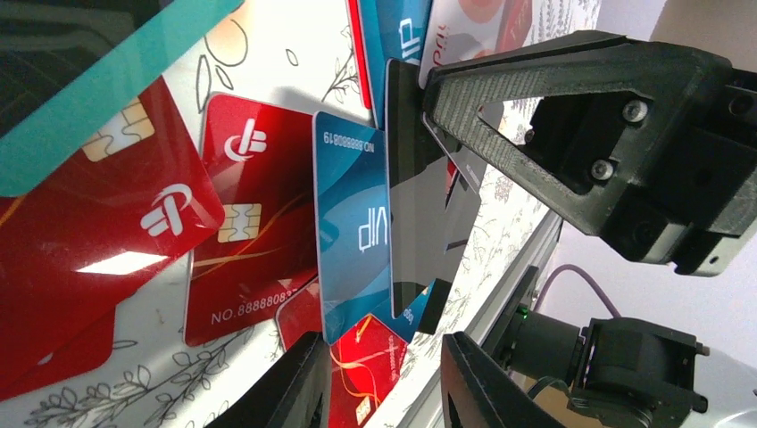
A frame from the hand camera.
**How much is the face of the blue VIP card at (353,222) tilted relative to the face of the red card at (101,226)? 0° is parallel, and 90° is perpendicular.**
3°

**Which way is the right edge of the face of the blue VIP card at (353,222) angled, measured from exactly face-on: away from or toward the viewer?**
Away from the viewer

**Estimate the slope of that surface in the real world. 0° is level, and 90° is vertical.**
3°

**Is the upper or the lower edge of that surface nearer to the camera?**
The upper edge

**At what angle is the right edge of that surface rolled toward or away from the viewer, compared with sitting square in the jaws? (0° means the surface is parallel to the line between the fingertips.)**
59° away from the viewer

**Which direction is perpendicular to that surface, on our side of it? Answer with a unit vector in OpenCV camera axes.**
x=0.85, y=0.20, z=-0.48

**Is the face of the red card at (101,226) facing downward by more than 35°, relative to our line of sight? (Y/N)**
N

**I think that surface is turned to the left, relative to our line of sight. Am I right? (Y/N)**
N

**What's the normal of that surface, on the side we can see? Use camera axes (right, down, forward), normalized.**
x=0.83, y=0.25, z=-0.50

